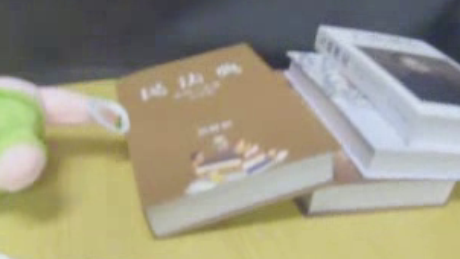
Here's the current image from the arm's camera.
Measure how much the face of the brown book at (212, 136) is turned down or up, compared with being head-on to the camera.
56 degrees up
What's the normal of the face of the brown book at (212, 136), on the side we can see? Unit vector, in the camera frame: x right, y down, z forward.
[-0.18, -0.82, -0.55]
